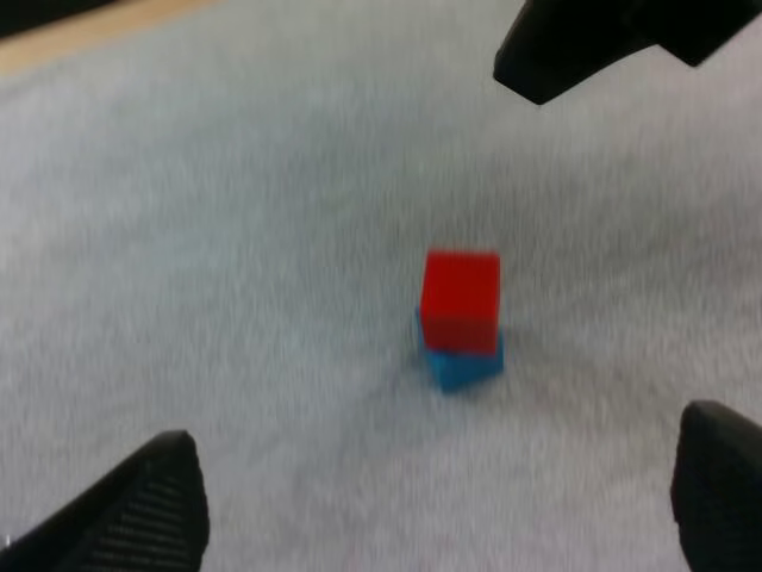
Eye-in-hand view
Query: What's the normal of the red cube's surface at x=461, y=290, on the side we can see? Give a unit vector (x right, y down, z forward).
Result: (-0.12, -0.50, -0.86)
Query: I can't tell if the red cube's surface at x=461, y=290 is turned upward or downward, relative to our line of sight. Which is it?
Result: Up
